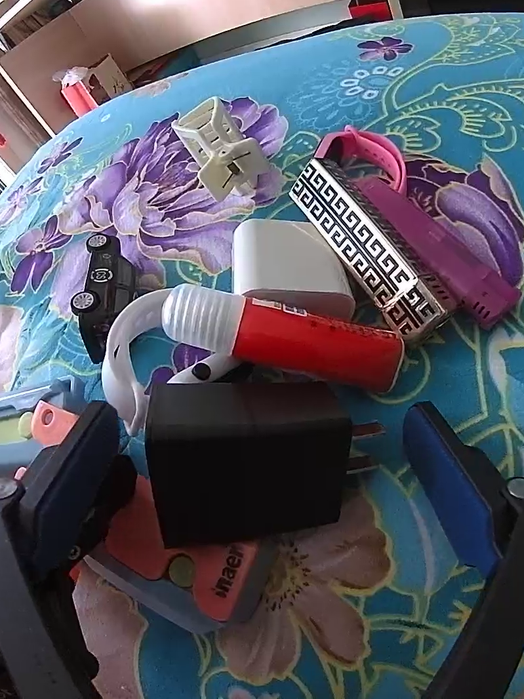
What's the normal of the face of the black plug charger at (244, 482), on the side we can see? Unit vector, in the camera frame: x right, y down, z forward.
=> (0.20, 0.33, -0.92)
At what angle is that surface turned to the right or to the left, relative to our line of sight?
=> right by 12°
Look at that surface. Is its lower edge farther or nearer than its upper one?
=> farther
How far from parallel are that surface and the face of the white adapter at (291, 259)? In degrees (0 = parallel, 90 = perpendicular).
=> 55°
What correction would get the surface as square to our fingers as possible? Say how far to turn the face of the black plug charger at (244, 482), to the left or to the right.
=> turn it left by 11°
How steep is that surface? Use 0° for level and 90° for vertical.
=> 58°
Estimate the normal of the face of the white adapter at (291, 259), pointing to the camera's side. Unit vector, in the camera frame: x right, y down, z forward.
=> (0.04, -0.58, -0.82)
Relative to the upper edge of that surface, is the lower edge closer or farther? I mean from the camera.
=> closer
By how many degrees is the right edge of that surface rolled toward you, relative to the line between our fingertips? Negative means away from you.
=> -2
